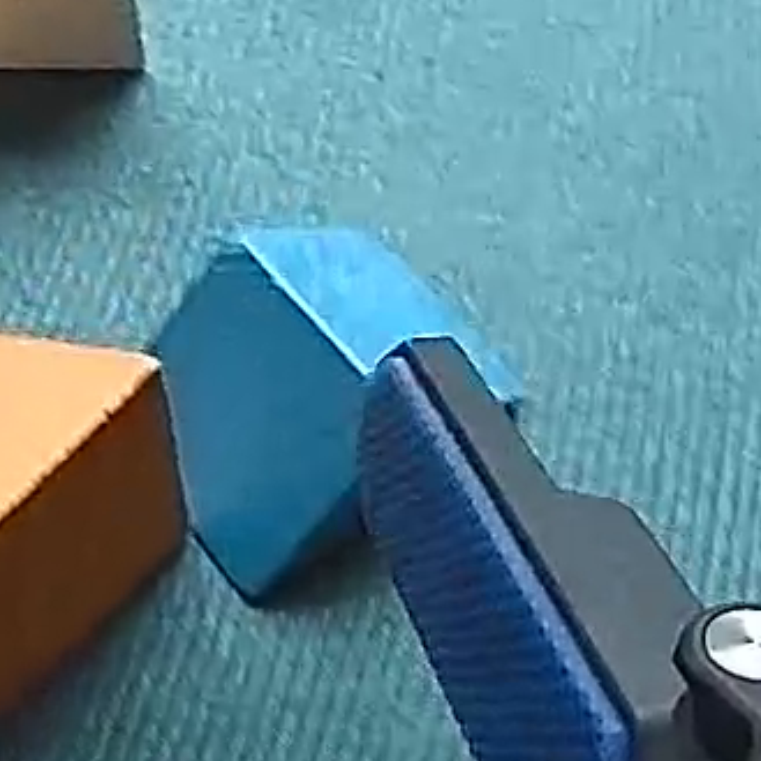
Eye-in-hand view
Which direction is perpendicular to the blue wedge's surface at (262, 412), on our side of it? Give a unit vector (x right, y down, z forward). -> x=-0.51, y=0.05, z=-0.86
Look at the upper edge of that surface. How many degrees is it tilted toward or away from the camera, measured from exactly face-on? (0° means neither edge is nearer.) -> toward by 4°
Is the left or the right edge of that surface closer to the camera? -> right
